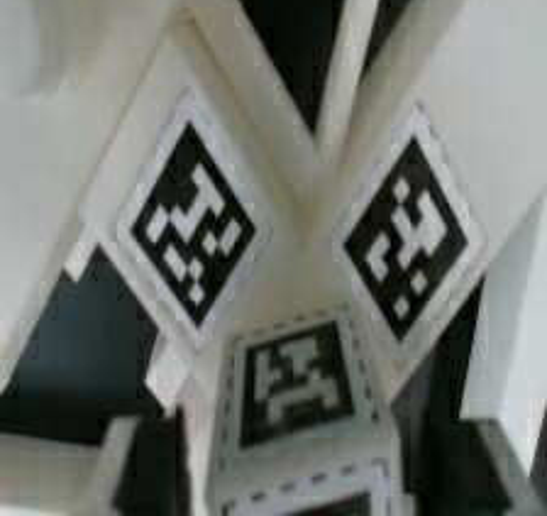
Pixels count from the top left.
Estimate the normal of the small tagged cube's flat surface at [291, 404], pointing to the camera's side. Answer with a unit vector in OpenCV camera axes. [-0.17, -0.92, -0.36]
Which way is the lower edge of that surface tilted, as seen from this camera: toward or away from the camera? toward
